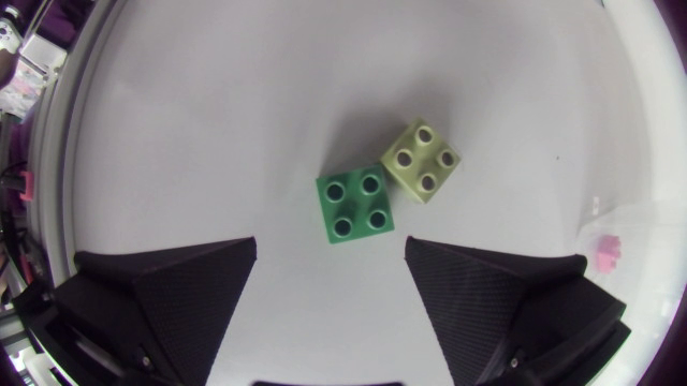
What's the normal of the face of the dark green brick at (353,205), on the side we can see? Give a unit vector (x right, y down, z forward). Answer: x=0.05, y=0.02, z=-1.00
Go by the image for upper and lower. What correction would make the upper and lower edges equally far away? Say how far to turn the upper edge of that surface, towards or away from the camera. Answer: turn it 4° away from the camera
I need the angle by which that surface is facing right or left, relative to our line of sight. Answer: 5° right
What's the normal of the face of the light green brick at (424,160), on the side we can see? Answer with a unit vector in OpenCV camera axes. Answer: x=0.00, y=0.00, z=-1.00
